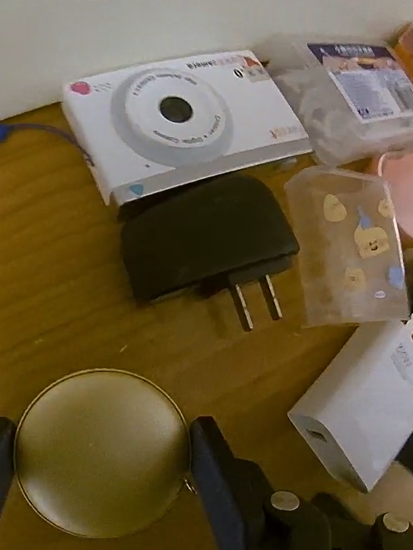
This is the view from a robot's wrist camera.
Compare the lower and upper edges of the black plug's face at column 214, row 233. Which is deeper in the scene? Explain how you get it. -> Normal (right, down, forward): (0.27, -0.27, -0.92)
Result: Upper.
